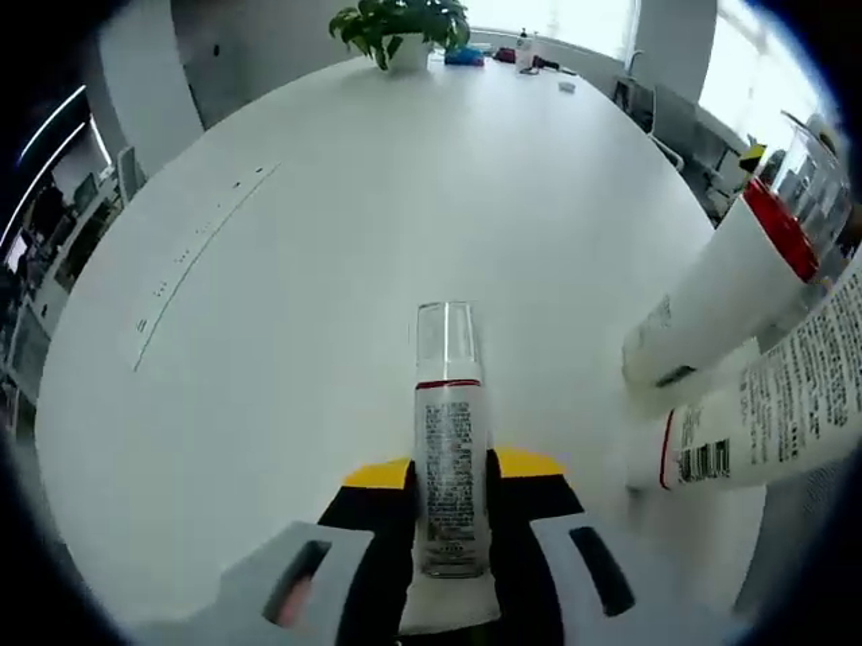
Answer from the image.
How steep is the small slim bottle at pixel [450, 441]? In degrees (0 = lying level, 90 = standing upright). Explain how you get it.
Ends: lower [450, 577]; upper [448, 302]
Axis, upper to lower (right, down, forward): [-0.01, 0.88, -0.48]
Up: [-0.02, -0.49, -0.87]
Result: 1 degree
